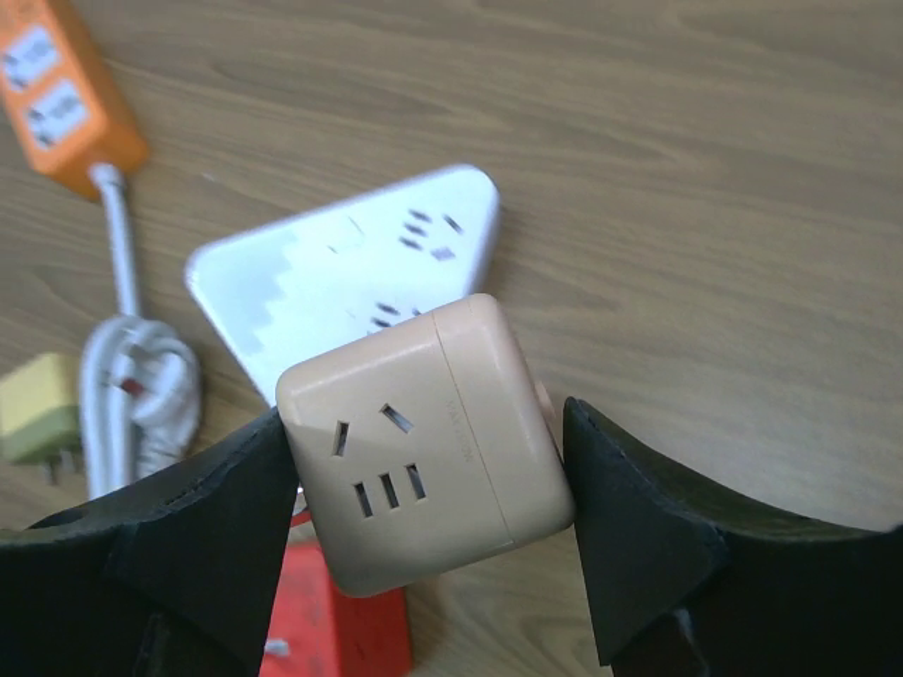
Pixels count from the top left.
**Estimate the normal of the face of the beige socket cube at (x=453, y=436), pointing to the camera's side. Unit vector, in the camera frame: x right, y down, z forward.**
[-0.11, -0.09, -0.99]

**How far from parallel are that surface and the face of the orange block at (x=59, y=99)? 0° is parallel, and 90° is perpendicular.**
11°

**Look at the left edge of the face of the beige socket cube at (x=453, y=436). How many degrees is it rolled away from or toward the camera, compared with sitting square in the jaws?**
away from the camera by 6°

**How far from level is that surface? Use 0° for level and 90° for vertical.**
11°

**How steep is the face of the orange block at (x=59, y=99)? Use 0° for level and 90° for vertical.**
1°

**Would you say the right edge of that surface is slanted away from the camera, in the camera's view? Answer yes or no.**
no

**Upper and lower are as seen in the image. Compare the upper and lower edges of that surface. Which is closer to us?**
the lower edge

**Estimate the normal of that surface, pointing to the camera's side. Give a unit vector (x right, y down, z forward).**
[-0.24, -0.22, -0.95]

